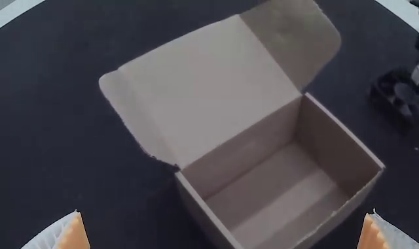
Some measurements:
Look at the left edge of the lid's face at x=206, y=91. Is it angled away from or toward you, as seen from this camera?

Toward.

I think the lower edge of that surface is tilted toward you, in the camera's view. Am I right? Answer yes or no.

Yes.

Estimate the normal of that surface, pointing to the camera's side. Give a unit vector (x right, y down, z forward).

(0.18, -0.35, -0.92)

